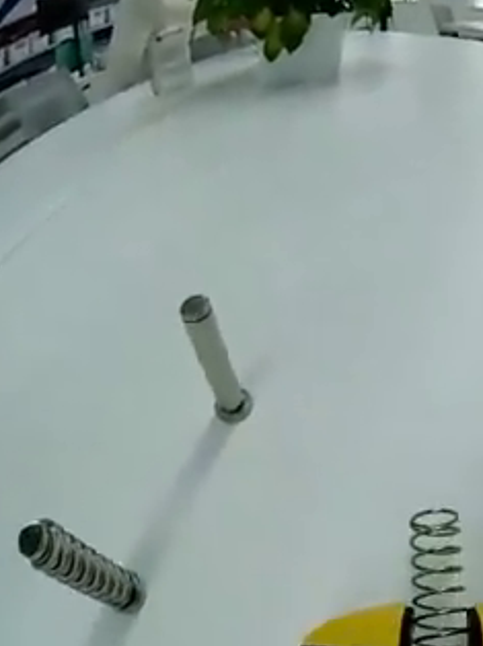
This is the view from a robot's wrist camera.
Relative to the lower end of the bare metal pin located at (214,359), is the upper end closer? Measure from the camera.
Yes
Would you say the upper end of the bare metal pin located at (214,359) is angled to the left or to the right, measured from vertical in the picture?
To the left
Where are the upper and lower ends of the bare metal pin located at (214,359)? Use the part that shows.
(191,297) and (240,421)
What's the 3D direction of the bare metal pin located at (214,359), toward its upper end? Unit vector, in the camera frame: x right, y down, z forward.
(-0.22, -0.72, -0.66)
